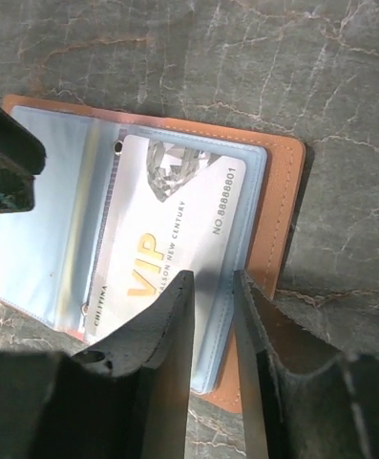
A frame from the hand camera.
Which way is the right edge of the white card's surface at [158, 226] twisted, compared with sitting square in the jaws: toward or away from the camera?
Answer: Toward.
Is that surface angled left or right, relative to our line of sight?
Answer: Left.
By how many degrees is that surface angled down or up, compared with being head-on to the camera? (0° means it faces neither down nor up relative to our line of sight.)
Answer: Up by 1°.
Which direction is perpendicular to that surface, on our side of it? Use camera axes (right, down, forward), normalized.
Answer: (-0.47, -0.01, -0.88)
